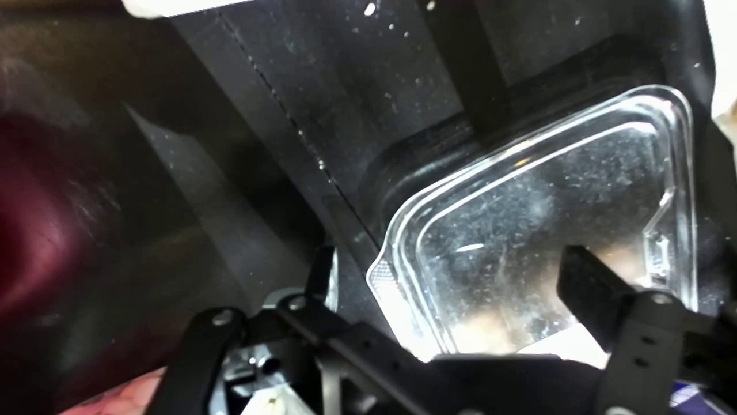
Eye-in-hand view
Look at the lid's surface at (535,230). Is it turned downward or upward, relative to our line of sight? Down
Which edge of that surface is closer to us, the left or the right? Left
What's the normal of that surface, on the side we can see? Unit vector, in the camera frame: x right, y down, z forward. [0.20, 0.44, -0.88]
